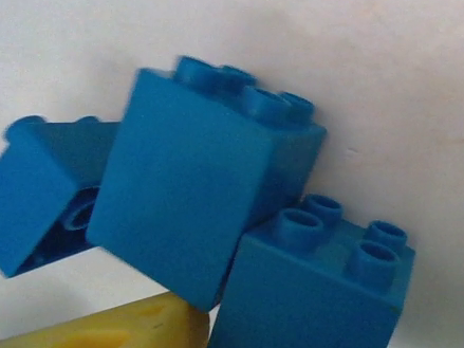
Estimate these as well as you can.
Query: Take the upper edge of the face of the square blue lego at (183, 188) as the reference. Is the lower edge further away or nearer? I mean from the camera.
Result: Further away.
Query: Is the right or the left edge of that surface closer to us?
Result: The right edge.
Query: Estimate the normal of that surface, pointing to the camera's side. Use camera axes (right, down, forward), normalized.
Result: x=-0.46, y=0.14, z=-0.88
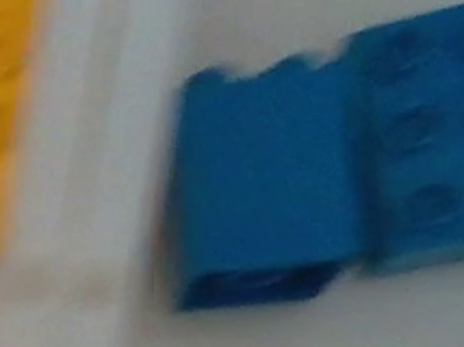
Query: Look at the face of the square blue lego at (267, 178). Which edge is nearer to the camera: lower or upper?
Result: The lower edge.
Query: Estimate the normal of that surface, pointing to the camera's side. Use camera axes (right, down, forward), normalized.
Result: x=0.12, y=-0.39, z=-0.91
